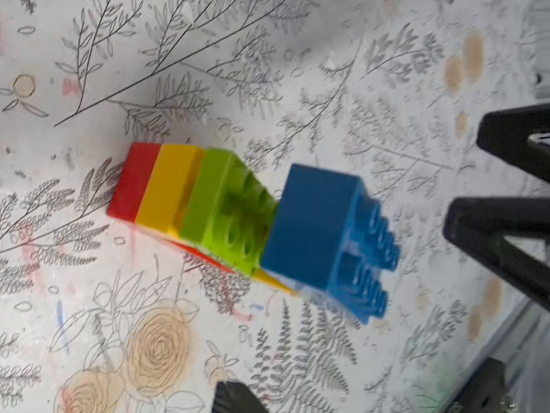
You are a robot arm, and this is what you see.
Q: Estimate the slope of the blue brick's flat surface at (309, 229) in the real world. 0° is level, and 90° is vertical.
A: 73 deg
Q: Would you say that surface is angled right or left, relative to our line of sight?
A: Left
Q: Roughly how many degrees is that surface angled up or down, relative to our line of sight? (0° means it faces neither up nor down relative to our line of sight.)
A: 17 deg up
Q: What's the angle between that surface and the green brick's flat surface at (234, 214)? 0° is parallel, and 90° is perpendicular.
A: 70 deg
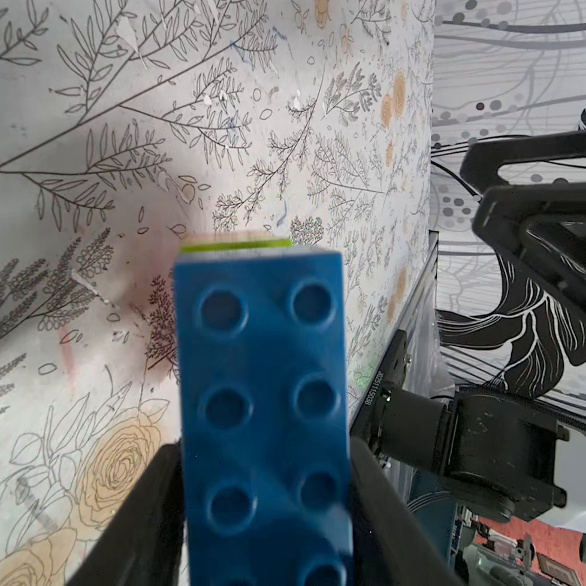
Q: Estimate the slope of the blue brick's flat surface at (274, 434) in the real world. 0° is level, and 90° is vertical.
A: 51 deg
